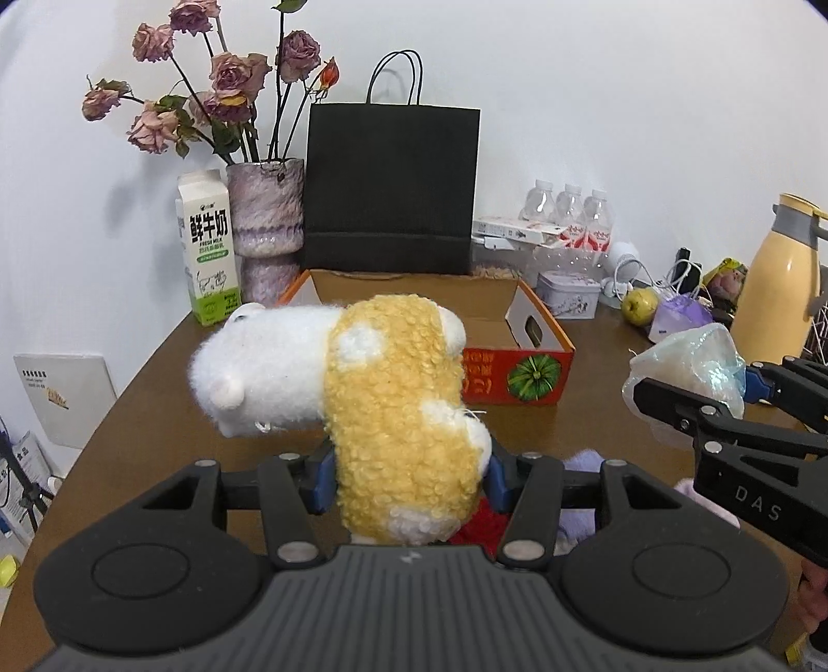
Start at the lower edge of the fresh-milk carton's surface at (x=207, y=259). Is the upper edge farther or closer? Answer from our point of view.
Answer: closer
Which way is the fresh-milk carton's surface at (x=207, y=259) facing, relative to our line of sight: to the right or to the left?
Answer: right
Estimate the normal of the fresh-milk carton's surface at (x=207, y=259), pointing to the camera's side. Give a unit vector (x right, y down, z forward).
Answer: [0.68, 0.35, -0.65]
